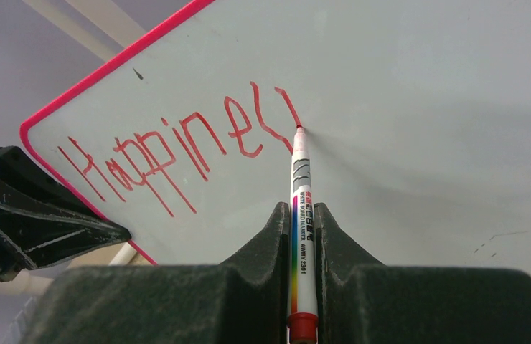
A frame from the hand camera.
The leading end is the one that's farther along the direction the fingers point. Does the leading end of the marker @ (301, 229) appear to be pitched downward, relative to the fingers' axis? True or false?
True
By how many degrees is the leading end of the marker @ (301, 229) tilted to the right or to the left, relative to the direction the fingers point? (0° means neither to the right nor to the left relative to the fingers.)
Left by 1°
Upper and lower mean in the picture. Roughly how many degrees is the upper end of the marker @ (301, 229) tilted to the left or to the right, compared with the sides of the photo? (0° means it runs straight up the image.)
Left by 1°
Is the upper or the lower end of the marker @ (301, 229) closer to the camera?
Lower
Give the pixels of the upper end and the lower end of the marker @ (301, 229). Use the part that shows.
(300, 125) and (303, 343)
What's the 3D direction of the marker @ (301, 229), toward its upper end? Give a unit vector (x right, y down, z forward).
(0.09, -0.54, 0.84)
